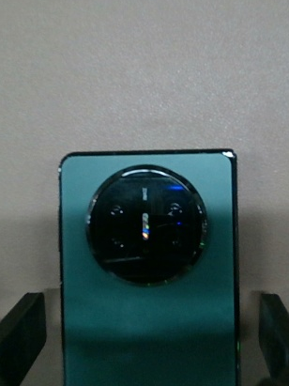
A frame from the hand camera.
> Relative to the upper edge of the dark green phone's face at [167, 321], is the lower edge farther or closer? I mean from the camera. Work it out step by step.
Normal (right, down, forward): (-0.10, 0.08, -0.99)
Result: farther
